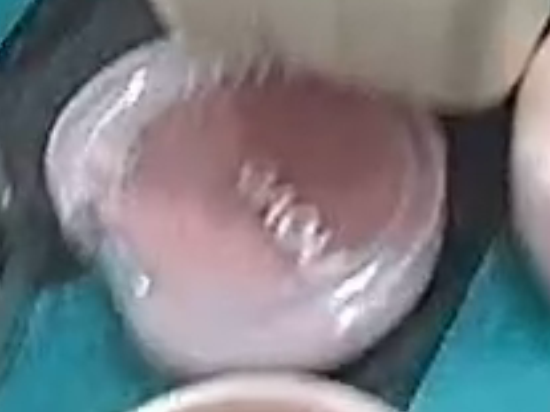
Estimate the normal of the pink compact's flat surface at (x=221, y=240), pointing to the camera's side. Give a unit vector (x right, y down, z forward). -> (-0.15, -0.53, -0.83)
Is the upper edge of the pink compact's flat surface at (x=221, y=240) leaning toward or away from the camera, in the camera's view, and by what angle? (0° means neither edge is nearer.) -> 32° away
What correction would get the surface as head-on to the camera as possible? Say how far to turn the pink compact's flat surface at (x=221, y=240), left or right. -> turn it 12° right
